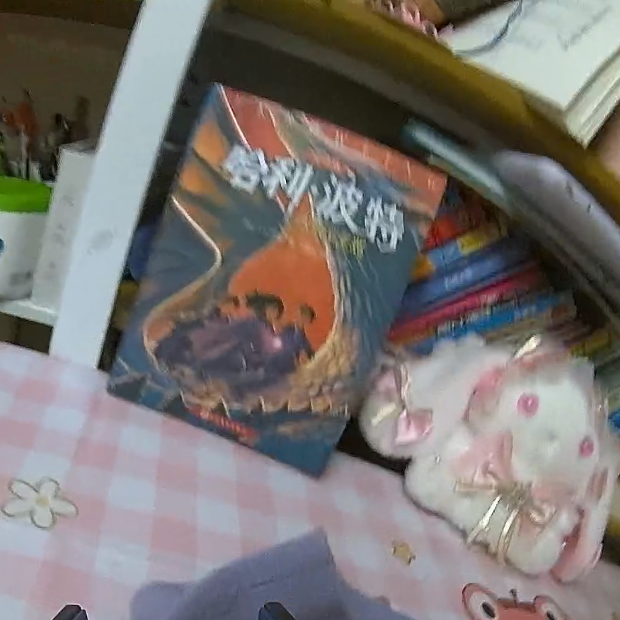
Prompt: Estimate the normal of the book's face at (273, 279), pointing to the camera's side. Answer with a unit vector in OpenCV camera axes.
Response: [0.06, 0.06, -1.00]

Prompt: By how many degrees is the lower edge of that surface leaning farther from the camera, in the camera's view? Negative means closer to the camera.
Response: 0

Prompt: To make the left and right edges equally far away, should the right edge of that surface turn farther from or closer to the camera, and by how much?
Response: 0°

